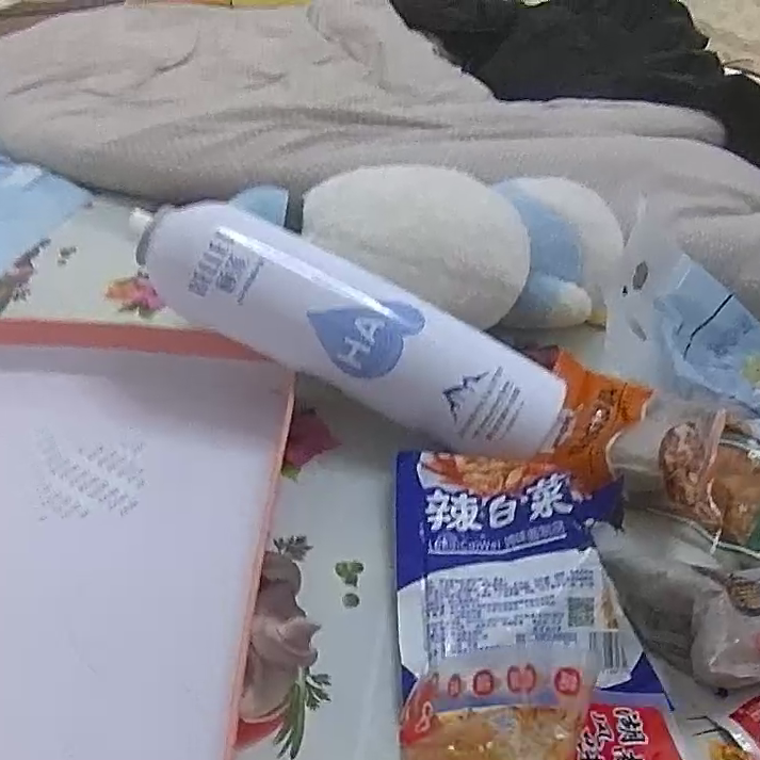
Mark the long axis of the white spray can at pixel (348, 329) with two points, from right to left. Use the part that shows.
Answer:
(553, 438) and (140, 233)
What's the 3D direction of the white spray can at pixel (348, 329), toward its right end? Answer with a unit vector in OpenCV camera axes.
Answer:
x=0.88, y=0.47, z=0.01
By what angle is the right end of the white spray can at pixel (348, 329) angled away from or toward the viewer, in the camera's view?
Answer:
toward the viewer by 4°
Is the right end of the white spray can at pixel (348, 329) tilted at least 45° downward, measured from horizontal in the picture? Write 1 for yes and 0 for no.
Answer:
0
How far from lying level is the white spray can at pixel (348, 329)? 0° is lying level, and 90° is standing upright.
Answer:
14°
